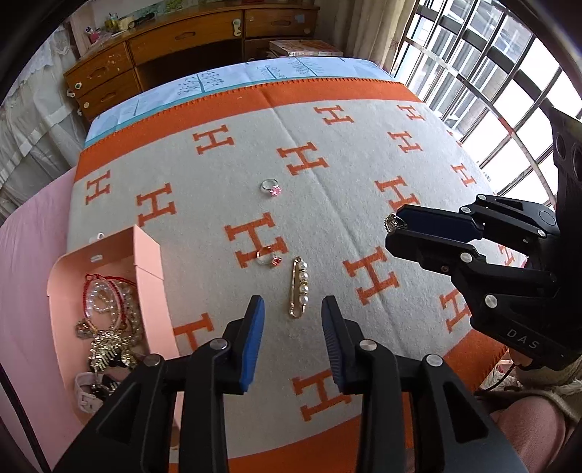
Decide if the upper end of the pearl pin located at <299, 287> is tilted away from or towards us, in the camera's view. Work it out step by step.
Ends: upper <299, 256>; lower <298, 318>
Axis, lower to upper (right, down, forward): (0.04, -0.93, 0.38)
Result: Away.
